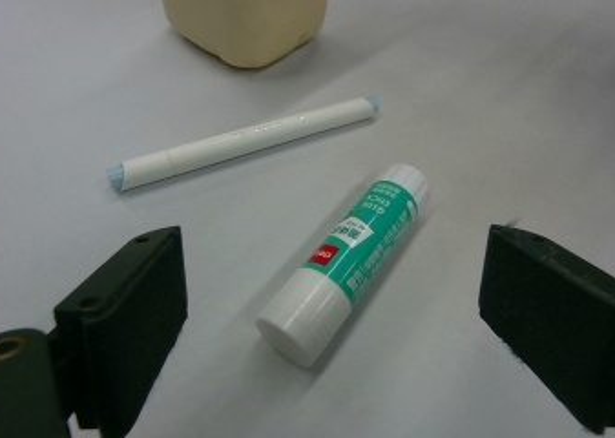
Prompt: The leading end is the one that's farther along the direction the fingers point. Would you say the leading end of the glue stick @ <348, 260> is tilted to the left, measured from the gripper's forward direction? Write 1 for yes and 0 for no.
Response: 0

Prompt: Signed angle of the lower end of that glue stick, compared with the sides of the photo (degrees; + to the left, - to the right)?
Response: 38

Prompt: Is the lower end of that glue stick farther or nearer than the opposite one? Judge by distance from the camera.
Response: nearer

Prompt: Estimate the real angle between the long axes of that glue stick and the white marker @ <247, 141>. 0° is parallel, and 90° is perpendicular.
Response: 27°

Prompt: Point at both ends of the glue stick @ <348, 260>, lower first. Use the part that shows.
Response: <278, 351> and <417, 170>

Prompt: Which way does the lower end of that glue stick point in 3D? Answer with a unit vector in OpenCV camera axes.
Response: x=-0.59, y=0.65, z=-0.49

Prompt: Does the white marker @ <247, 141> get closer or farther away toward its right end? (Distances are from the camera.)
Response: farther away

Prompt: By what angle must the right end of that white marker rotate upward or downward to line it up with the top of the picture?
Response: turn it downward by 16°

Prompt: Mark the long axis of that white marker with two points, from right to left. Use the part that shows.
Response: <378, 105> and <110, 179>

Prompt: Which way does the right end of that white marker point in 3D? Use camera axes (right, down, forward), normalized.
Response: x=0.88, y=-0.32, z=0.34

